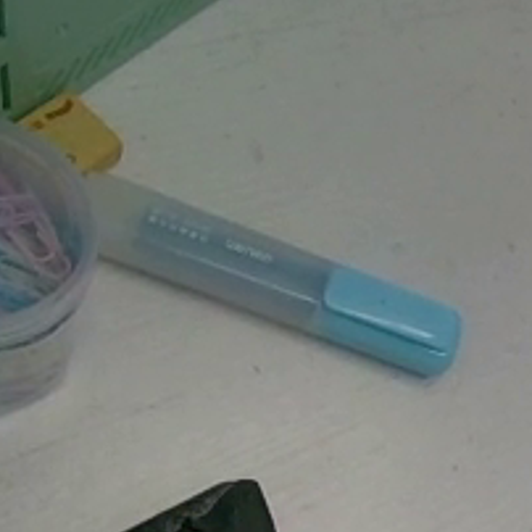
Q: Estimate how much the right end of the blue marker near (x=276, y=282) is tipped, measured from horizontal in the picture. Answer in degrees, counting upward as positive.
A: -21
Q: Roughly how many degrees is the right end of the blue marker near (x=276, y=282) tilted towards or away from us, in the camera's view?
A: 2 degrees towards us.
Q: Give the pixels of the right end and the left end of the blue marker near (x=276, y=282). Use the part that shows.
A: (x=456, y=352) and (x=78, y=205)
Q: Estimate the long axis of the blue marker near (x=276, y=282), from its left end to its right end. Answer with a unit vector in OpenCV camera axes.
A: (0.93, 0.36, -0.05)
